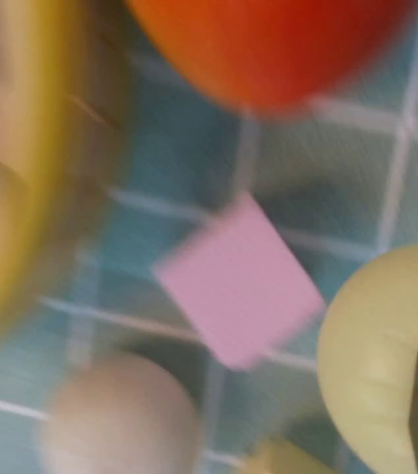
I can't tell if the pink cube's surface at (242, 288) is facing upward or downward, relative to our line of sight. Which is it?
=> Down.
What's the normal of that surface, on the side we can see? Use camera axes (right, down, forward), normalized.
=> [-0.07, 0.19, -0.98]
